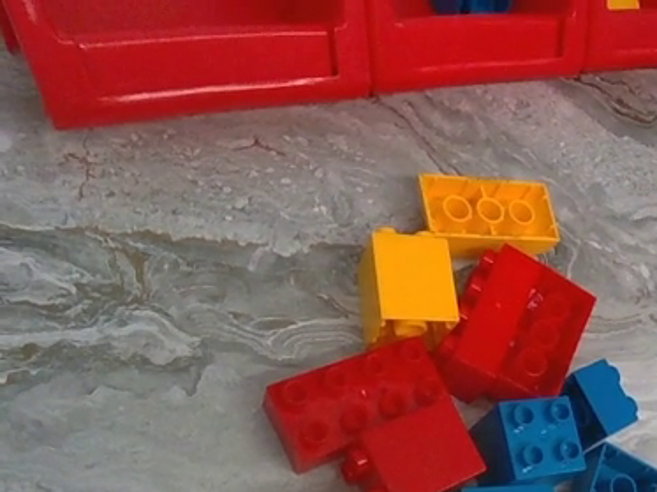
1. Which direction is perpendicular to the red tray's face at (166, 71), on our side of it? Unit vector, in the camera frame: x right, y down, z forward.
x=0.42, y=0.36, z=-0.84
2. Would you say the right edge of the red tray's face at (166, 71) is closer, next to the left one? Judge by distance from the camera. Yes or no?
no
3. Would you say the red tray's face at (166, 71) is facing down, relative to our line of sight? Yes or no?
yes
